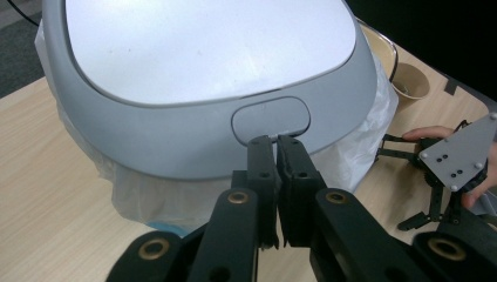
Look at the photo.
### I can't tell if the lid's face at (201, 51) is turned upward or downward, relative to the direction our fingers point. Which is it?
Up.

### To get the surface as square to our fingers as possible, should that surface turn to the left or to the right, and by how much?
Turn it 11° left.

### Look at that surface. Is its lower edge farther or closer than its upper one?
Closer.

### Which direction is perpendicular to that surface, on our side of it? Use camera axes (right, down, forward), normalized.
(0.15, -0.37, -0.91)

